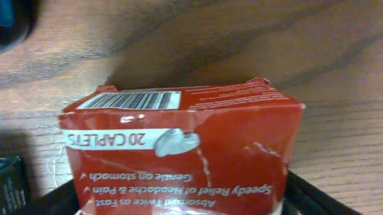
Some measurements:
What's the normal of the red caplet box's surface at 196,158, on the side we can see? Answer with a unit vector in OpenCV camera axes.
x=0.02, y=0.24, z=-0.97
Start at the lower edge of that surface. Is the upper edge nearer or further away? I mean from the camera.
Nearer.
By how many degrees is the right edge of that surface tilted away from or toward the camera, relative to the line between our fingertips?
Away by 1 deg.
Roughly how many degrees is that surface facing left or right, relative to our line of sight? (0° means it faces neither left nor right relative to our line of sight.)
Right by 3 deg.
